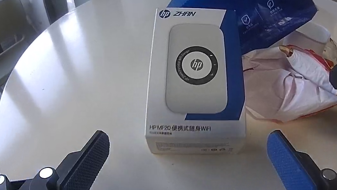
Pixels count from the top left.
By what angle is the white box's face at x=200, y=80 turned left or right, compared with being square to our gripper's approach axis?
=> 0 degrees
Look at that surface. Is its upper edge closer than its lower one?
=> No
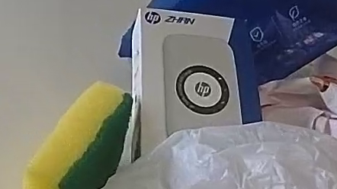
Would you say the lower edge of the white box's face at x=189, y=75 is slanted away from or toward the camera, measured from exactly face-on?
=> Toward the camera
